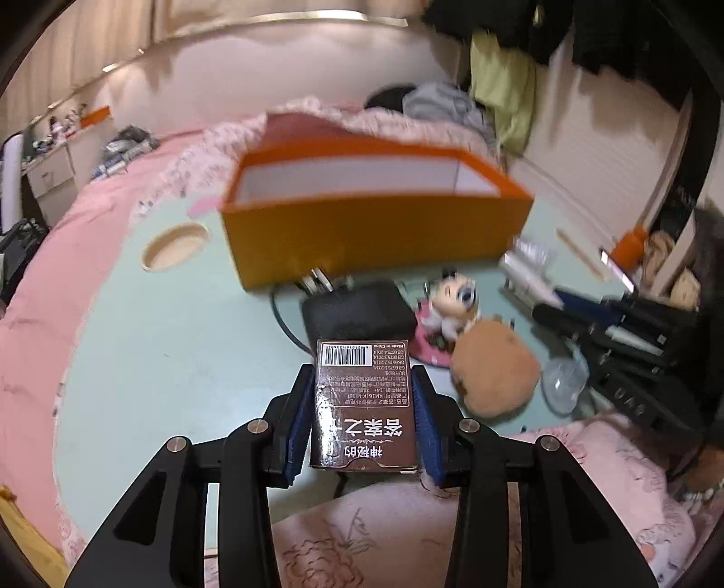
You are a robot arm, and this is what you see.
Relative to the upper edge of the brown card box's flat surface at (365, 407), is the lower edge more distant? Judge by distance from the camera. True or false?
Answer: false
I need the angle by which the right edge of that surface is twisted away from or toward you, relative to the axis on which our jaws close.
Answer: 2° toward
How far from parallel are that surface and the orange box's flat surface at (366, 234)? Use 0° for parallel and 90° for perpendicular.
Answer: 88°
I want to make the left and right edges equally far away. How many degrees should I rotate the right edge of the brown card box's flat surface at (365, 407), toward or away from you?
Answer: 0°
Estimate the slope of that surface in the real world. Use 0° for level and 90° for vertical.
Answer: 7°
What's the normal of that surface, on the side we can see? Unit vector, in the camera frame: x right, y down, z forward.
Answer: (-0.02, -0.63, -0.78)
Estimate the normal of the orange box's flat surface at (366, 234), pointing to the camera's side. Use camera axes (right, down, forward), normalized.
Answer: (0.24, 0.73, -0.64)
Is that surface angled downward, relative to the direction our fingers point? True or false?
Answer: true
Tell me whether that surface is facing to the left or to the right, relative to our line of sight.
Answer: right
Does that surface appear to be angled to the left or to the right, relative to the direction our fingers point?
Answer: right
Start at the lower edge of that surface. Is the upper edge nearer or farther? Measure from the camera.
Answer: nearer
